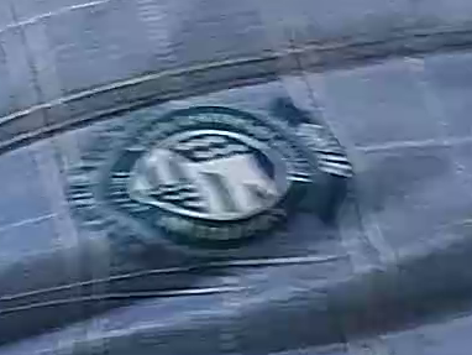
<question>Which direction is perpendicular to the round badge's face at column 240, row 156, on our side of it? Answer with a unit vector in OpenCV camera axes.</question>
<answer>[0.06, -0.65, -0.75]</answer>
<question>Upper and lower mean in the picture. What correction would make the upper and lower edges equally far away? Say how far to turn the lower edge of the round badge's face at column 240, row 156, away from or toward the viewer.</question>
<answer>turn it 43° away from the viewer</answer>
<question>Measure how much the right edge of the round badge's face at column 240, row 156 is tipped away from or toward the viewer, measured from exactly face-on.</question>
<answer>5° away from the viewer</answer>
